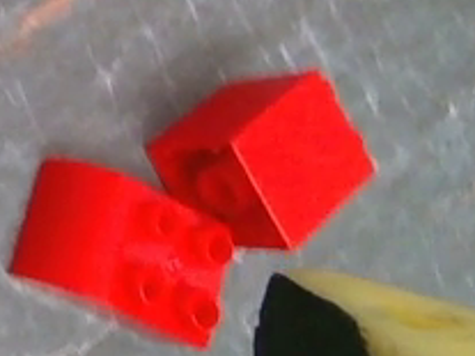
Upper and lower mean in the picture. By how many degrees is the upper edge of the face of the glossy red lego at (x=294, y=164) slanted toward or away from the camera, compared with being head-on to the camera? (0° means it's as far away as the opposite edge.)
Away from the camera by 6 deg
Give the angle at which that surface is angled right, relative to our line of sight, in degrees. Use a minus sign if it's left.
48
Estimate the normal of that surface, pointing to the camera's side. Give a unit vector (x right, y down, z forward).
x=0.70, y=-0.06, z=-0.71
